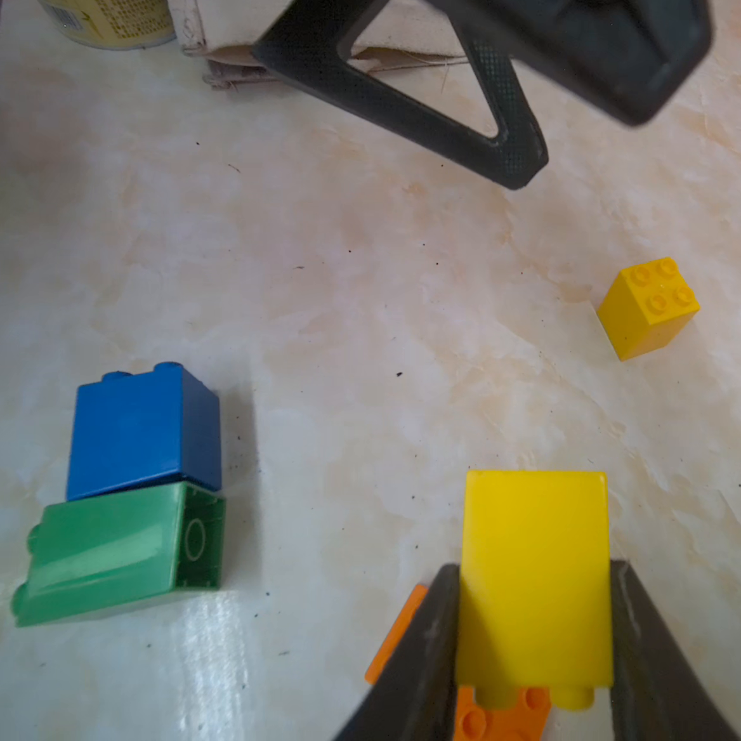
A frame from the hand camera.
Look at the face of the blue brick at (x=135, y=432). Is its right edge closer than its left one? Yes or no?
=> yes
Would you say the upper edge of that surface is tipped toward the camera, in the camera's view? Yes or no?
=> no
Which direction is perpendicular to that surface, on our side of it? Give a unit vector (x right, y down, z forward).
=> (-0.17, -0.42, -0.89)
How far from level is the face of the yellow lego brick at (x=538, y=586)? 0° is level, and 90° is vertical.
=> 10 degrees
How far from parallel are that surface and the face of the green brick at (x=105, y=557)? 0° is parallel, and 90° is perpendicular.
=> 11 degrees
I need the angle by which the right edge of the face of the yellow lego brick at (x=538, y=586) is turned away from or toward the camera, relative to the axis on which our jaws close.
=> 3 degrees away
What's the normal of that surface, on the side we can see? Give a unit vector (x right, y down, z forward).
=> (-0.28, -0.33, -0.90)
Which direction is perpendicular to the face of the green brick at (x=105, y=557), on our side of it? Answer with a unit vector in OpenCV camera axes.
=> (-0.11, -0.40, -0.91)
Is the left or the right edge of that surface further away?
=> left
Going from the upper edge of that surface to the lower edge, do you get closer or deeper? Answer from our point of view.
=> closer
